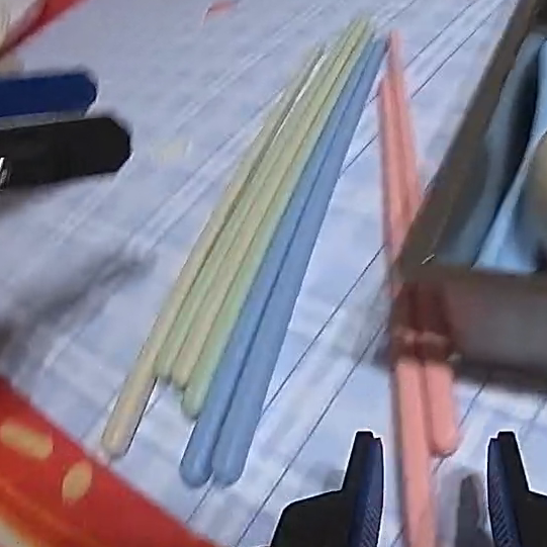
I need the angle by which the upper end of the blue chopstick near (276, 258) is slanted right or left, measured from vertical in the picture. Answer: 24 degrees right.
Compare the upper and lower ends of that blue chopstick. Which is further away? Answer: Upper.
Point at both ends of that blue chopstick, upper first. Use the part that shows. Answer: (383, 39) and (184, 484)
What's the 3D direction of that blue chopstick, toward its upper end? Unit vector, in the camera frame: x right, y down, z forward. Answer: x=0.33, y=-0.75, z=0.57
